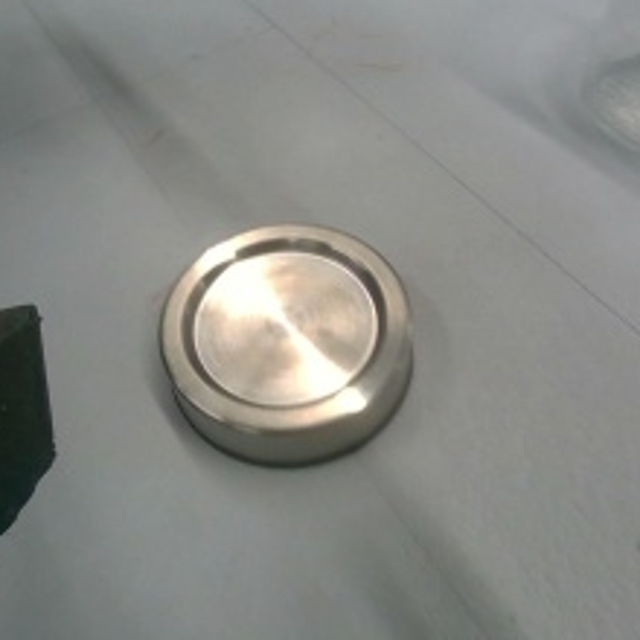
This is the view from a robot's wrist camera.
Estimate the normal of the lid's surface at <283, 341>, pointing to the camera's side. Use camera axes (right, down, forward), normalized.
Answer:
x=-0.07, y=-0.55, z=-0.83
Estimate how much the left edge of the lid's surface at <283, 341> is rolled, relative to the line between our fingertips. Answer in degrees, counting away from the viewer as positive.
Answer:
6
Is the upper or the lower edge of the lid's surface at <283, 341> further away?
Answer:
The upper edge.
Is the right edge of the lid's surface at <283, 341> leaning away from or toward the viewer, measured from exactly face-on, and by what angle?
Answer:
8 degrees toward the viewer.
